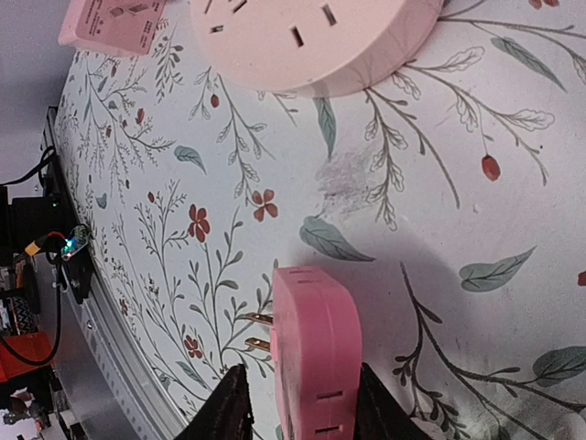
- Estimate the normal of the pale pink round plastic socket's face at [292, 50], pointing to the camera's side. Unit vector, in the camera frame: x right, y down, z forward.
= (-0.59, 0.24, -0.77)
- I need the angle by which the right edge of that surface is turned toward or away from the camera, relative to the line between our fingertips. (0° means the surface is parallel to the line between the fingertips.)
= toward by 36 degrees
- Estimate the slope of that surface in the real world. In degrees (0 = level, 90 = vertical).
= 11 degrees
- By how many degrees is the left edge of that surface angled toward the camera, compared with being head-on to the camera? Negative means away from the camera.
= -37
